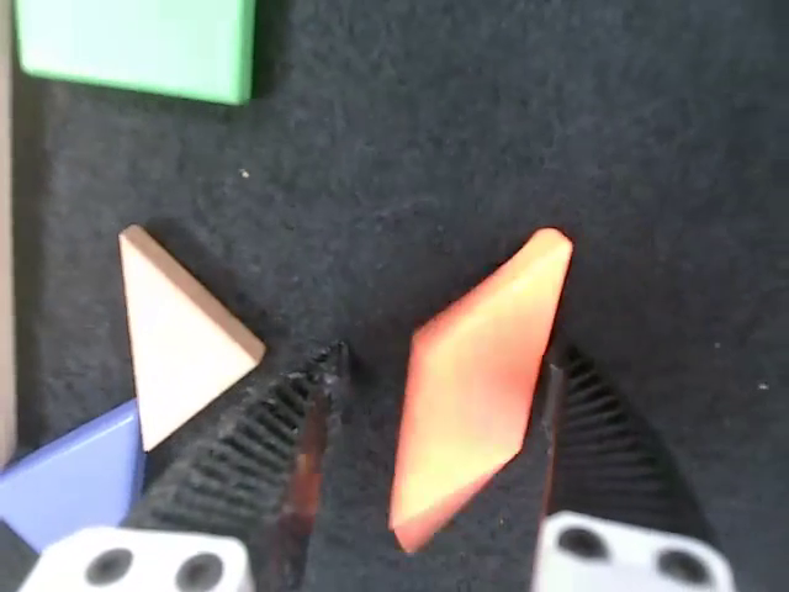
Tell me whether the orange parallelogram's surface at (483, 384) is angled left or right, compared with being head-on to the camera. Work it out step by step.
Normal (right, down, forward): [0.13, 0.36, -0.92]
Result: Right.
